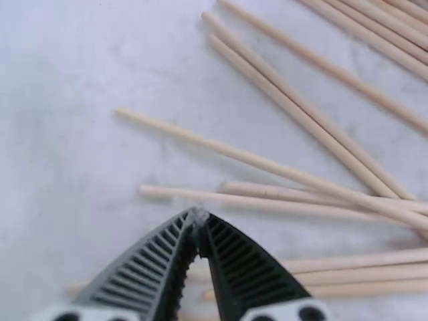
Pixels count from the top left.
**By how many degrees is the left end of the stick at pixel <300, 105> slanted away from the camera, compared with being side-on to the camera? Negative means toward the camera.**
12

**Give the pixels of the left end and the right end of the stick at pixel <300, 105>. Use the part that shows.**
<205, 11> and <403, 205>

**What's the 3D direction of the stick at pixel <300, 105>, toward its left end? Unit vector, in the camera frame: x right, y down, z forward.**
[-0.64, -0.73, 0.24]

